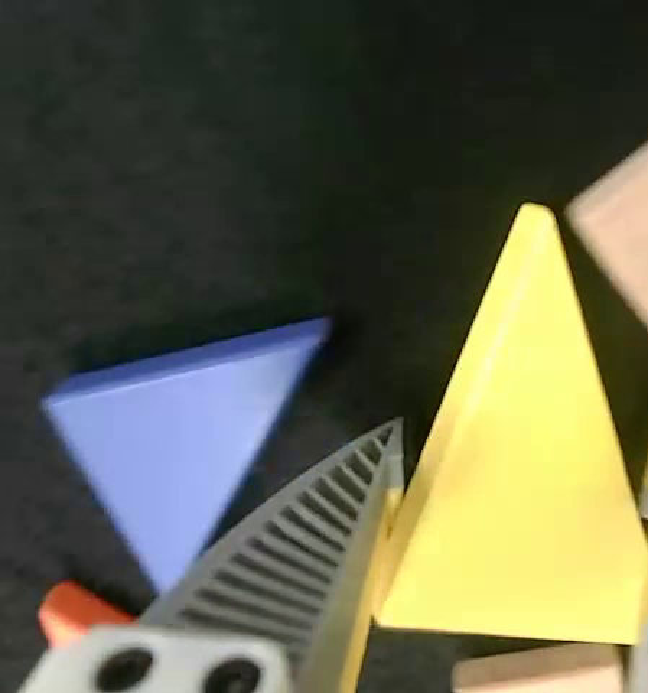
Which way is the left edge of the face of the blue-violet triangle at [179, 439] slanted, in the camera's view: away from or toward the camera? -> away from the camera
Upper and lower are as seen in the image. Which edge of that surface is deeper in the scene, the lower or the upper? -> the lower edge
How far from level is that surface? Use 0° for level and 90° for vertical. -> 1 deg
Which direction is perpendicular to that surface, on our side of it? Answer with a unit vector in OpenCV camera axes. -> (-0.20, 0.40, -0.89)
